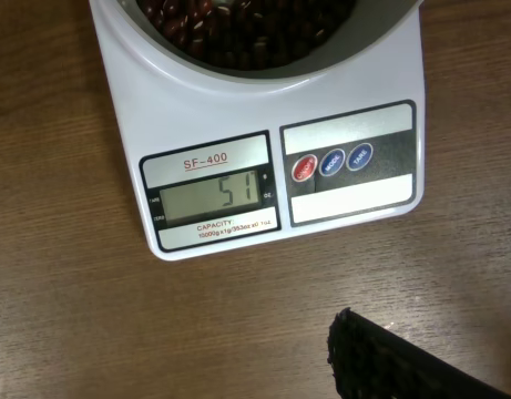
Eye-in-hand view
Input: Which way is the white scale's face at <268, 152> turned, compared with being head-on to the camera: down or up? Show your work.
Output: Normal (right, down, forward): [0.22, 0.28, -0.93]
Result: Down
